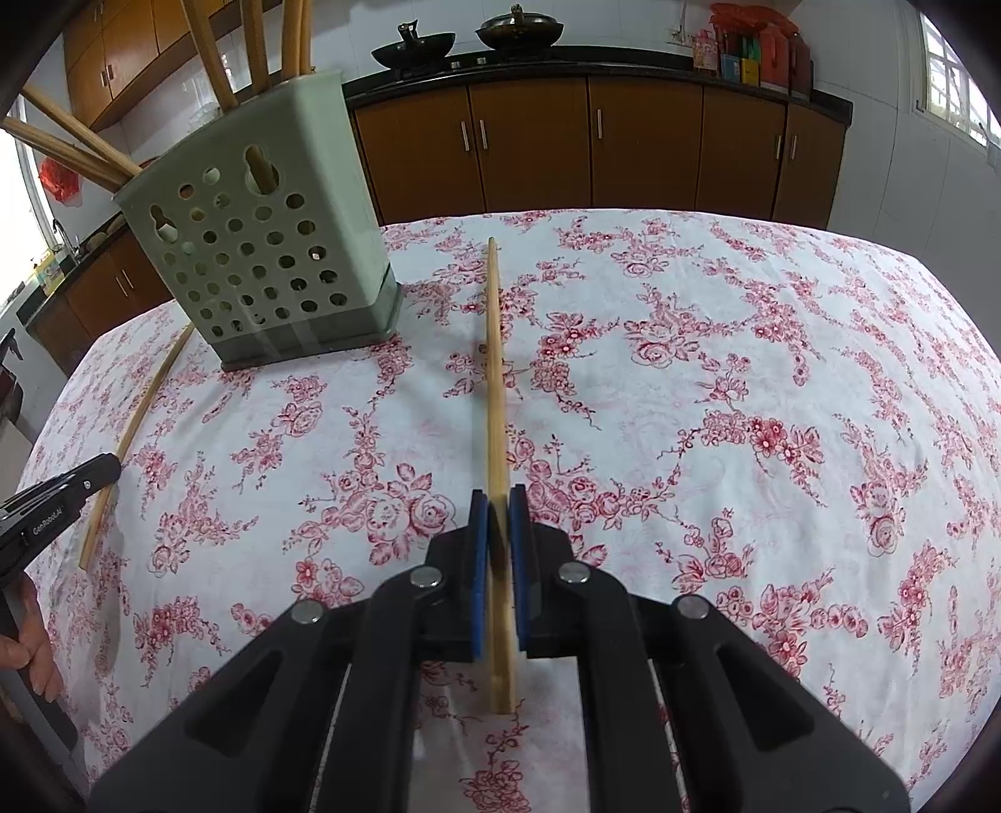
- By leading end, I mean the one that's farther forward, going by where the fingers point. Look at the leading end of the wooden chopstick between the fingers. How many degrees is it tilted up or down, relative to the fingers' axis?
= 36 degrees up
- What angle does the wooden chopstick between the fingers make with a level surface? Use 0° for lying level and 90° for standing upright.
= 1 degree
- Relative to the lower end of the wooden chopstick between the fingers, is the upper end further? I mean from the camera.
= yep
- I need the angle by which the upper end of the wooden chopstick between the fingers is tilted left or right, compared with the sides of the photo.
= 1 degree left
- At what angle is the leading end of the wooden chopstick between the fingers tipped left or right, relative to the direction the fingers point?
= 2 degrees left
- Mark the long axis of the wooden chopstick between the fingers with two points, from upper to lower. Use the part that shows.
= (491, 237) and (503, 713)
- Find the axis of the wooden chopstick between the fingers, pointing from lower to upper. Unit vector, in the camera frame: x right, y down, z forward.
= x=-0.03, y=-0.77, z=0.63
